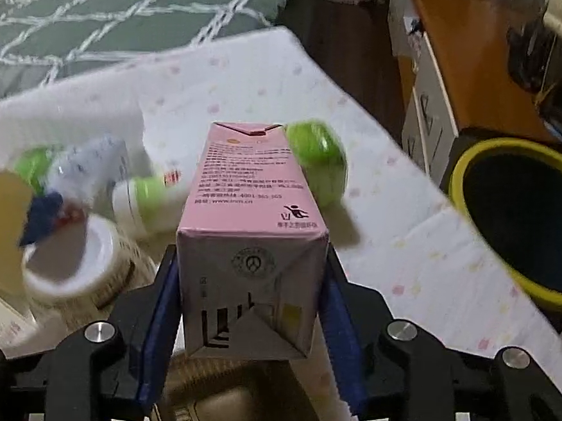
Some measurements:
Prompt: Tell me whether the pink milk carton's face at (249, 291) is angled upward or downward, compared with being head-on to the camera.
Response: down

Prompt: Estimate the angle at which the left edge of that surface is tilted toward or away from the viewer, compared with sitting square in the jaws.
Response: 1° toward

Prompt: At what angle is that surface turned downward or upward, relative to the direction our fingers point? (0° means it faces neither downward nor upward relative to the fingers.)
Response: 3° down

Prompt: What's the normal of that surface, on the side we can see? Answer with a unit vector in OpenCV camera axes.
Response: x=0.11, y=0.43, z=-0.90

